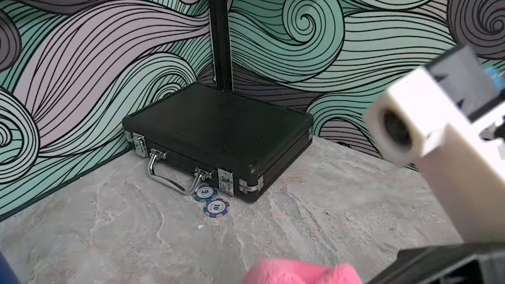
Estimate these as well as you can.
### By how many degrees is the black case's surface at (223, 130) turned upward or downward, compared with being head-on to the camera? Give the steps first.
Normal (right, down, forward): [-0.03, -0.85, -0.52]
Result: 61 degrees up

